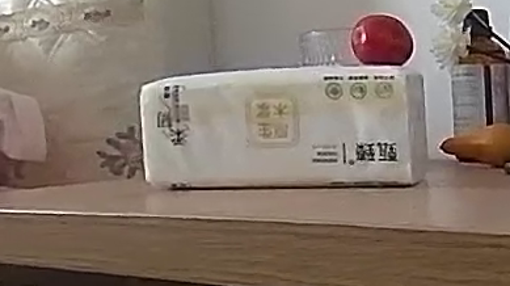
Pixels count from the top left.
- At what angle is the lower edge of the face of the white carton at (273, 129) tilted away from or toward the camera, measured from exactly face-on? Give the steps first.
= Normal (right, down, forward): x=-0.28, y=0.02, z=-0.96
Result: Away by 1°
